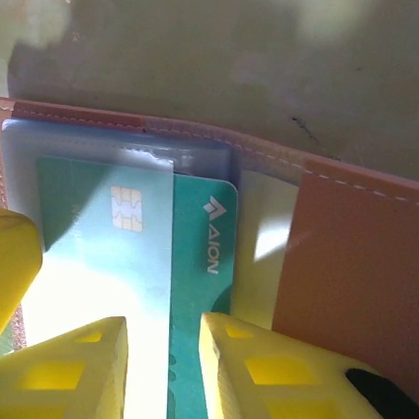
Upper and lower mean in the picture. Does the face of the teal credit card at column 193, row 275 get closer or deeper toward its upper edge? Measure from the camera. closer
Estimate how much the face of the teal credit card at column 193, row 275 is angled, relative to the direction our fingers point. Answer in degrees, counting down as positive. -6
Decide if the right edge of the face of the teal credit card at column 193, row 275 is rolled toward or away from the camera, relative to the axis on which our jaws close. toward
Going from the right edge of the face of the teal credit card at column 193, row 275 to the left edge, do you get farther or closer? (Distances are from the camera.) farther
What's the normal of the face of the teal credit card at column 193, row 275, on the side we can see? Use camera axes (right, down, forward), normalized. x=-0.23, y=0.38, z=-0.90
